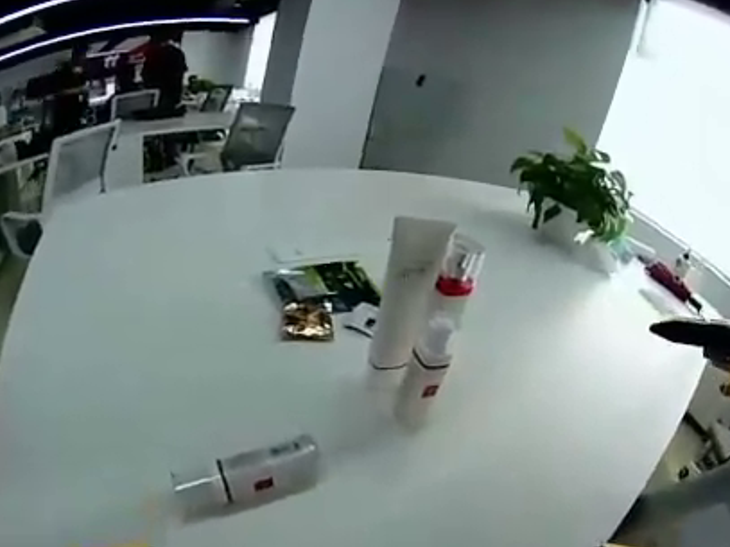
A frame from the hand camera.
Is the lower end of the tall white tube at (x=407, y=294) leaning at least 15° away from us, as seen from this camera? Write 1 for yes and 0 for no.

1

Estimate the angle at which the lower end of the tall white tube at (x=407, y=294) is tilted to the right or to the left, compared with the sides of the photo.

to the left by 15°

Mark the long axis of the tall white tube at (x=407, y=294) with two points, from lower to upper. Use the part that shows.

(x=385, y=372) and (x=428, y=215)

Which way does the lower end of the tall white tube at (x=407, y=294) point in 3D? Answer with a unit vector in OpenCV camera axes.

(-0.17, 0.89, 0.43)

